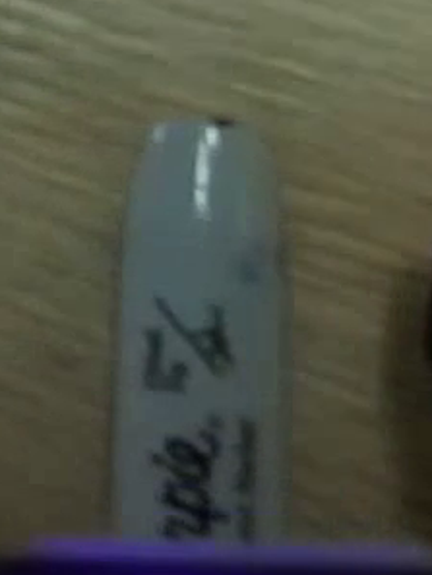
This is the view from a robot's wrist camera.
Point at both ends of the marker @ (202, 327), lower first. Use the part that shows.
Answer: (193, 544) and (210, 118)
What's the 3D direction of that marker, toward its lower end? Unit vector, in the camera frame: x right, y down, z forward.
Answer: (-0.06, 1.00, -0.05)
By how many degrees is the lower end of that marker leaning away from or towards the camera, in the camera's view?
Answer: 1 degree towards
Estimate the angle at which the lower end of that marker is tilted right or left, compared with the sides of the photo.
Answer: 2 degrees left
